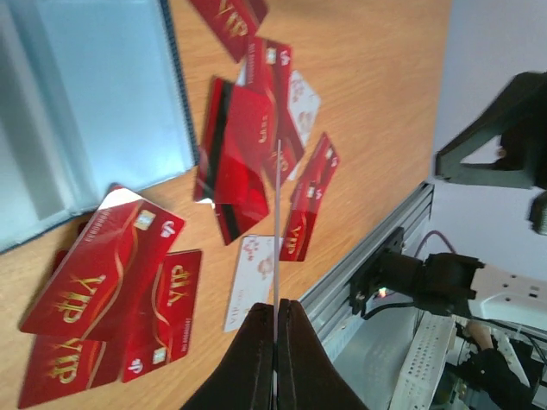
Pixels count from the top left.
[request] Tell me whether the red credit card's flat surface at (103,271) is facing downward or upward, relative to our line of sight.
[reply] down
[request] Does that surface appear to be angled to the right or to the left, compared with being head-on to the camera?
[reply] right
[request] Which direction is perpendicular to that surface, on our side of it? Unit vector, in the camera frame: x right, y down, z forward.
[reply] [0.71, 0.35, -0.62]
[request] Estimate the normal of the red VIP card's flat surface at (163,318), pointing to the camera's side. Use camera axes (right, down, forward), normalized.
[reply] [0.78, 0.23, -0.58]
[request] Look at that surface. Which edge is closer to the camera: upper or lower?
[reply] upper
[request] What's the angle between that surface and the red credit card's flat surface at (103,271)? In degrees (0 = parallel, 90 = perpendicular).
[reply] 8°
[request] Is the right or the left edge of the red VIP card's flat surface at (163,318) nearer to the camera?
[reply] left
